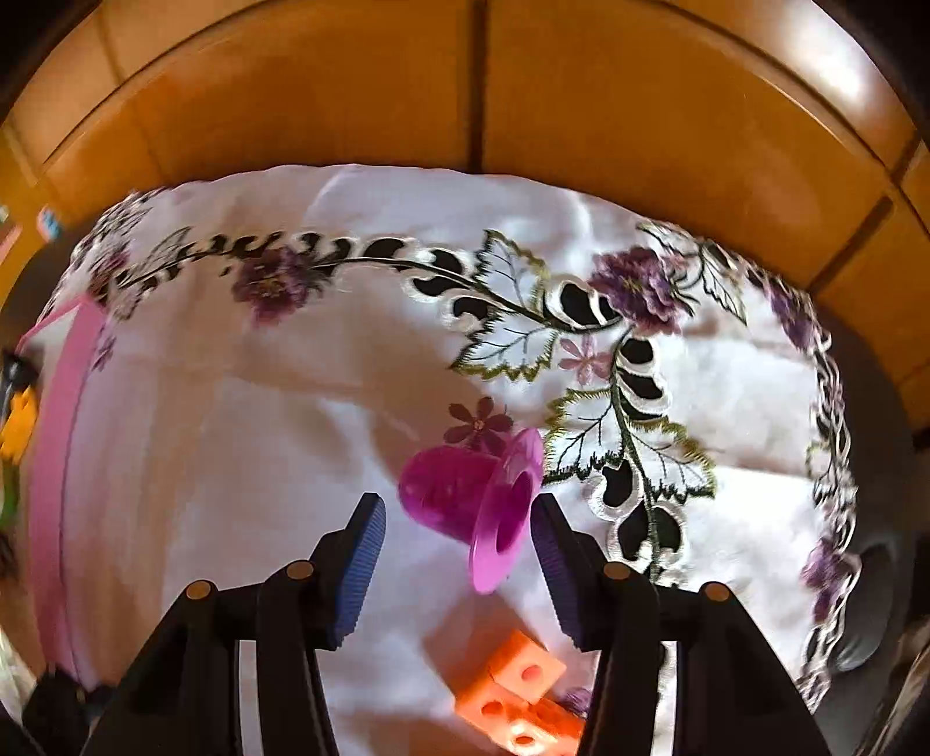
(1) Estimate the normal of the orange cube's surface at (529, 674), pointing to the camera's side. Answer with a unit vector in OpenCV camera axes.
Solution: x=0.08, y=-0.47, z=-0.88
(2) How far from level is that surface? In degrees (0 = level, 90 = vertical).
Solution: 4 degrees
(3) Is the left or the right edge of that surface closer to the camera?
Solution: left
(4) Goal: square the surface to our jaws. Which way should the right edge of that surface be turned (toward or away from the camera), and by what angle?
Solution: turn it toward the camera by 3 degrees
